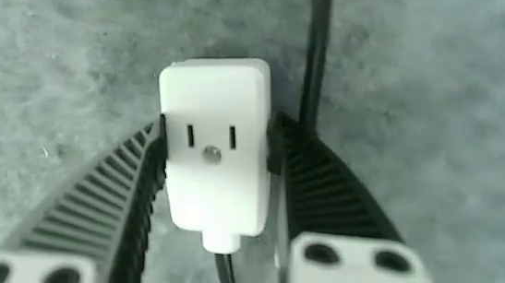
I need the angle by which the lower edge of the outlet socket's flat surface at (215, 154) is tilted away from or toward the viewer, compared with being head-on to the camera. away from the viewer by 23°
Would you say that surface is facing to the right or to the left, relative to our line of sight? to the left
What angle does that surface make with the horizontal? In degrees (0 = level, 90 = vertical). 6°
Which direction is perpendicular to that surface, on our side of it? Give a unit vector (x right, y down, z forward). x=-0.11, y=0.36, z=-0.93
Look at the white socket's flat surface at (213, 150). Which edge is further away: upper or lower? the lower edge
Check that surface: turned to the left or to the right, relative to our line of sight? to the left
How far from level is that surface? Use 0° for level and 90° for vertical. 6°
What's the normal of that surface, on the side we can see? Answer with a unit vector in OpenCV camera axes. x=-0.11, y=0.36, z=-0.93
